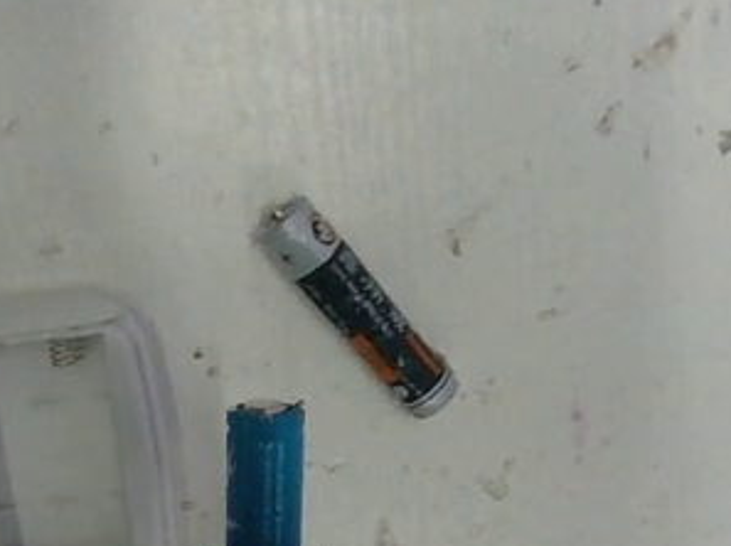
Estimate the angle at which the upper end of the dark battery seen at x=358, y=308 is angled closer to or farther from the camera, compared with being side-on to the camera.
17° closer to the camera
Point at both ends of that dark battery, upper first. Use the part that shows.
x=273, y=209 and x=443, y=407
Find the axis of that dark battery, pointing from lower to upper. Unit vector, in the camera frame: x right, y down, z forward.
(-0.62, -0.73, -0.27)
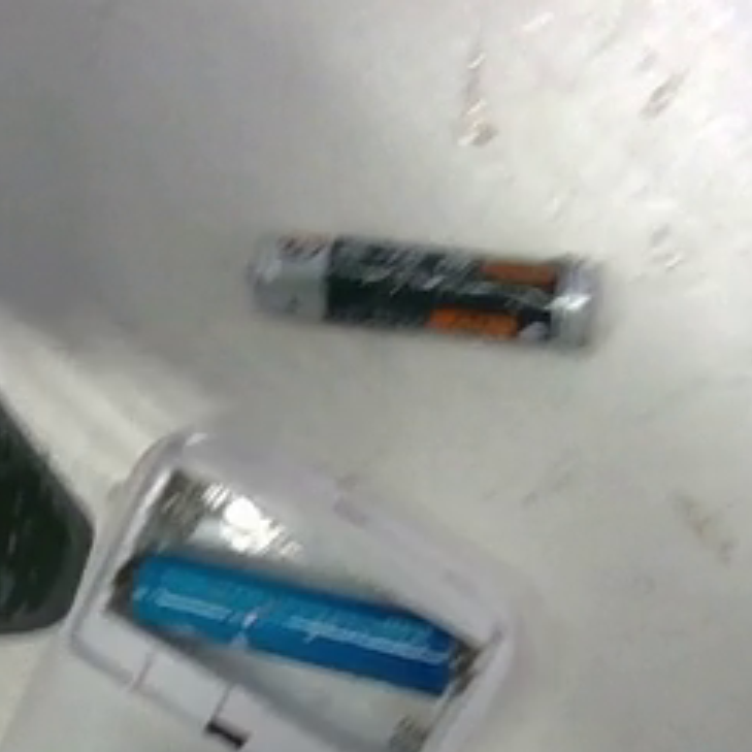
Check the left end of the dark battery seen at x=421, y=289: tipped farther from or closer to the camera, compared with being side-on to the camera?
Farther from the camera
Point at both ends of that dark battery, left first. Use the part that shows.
x=251, y=270 and x=594, y=307
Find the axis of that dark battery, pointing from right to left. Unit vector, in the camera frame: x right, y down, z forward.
(-0.98, -0.12, 0.18)
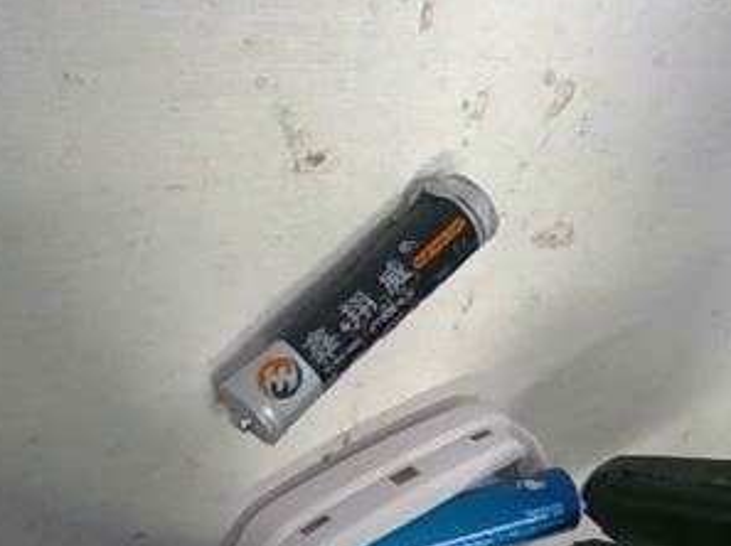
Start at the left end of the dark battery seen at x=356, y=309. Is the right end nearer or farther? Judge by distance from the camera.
Farther
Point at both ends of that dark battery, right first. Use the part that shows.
x=478, y=187 and x=238, y=425
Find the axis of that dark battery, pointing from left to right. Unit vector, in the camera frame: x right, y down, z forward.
(0.67, -0.65, 0.37)
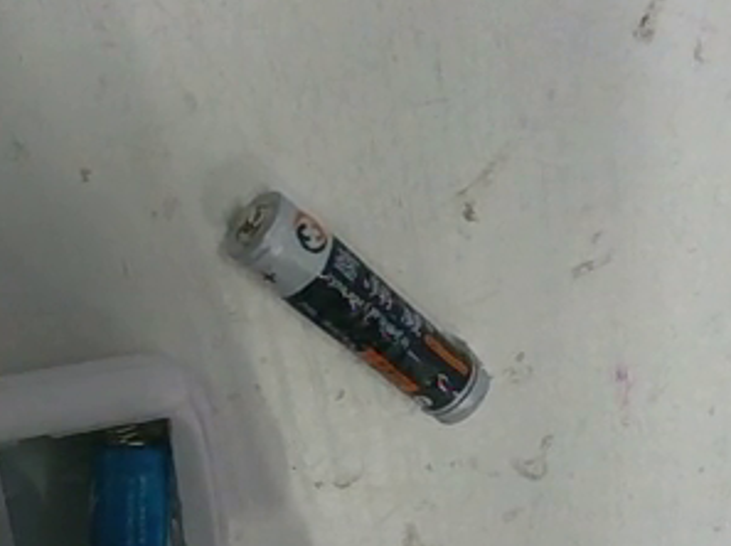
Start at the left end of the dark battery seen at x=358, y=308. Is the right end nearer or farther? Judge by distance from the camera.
Farther
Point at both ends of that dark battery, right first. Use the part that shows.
x=477, y=408 and x=238, y=208
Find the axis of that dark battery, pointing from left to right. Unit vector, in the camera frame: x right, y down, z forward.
(0.67, 0.58, 0.47)
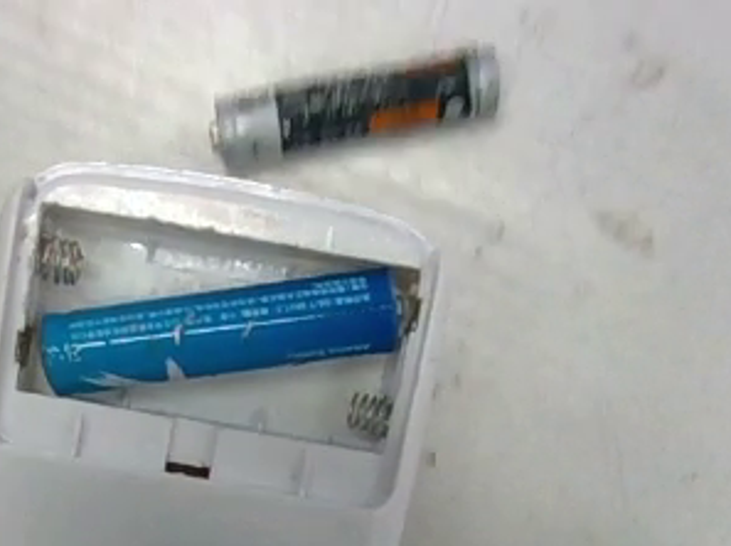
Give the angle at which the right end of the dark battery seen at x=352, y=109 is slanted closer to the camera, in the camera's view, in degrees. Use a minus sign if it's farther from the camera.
-3
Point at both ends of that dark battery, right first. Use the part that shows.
x=500, y=80 and x=213, y=136
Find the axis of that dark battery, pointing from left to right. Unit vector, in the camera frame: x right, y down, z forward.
(0.99, -0.14, 0.05)
